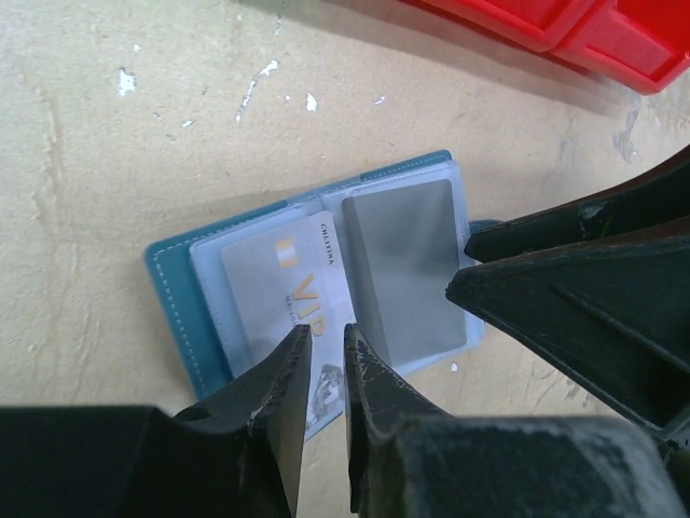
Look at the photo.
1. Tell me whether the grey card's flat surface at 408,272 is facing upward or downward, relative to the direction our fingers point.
Upward
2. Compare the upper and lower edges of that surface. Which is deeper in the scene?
The lower edge
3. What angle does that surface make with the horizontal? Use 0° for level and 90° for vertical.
10°
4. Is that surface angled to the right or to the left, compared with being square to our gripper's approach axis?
To the right
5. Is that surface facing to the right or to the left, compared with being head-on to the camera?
To the right
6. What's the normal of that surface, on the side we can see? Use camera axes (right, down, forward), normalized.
x=0.37, y=0.14, z=-0.92
